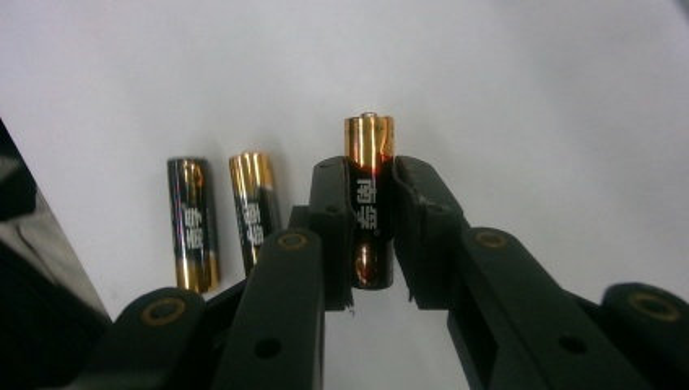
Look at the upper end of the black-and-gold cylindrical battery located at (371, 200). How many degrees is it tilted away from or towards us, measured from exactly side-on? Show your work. Ends: upper (368, 112); lower (374, 288)
Axis, lower to upper (right, down, forward): x=-0.05, y=-0.98, z=-0.20
Result: 13° towards us
